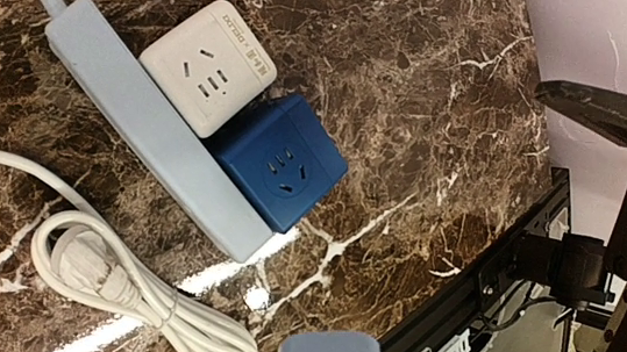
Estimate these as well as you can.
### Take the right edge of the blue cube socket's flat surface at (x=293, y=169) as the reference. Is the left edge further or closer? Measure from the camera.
Closer

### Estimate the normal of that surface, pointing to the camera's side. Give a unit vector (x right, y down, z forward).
[0.52, 0.07, -0.85]

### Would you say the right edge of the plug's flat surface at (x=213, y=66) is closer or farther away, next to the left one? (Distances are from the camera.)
Farther away

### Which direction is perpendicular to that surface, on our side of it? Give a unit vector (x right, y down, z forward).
[0.52, 0.07, -0.85]

